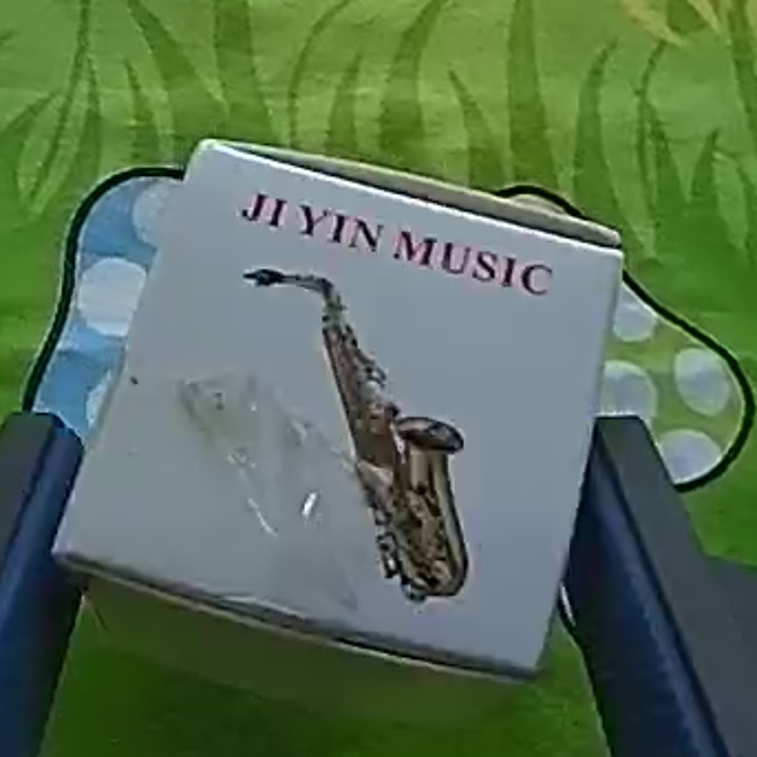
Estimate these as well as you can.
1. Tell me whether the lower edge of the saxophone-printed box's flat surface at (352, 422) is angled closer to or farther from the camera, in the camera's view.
Closer to the camera
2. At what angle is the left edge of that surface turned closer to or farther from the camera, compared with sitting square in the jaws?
Closer to the camera by 4°
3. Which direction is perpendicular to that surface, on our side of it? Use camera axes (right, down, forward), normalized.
[0.13, -0.30, -0.95]
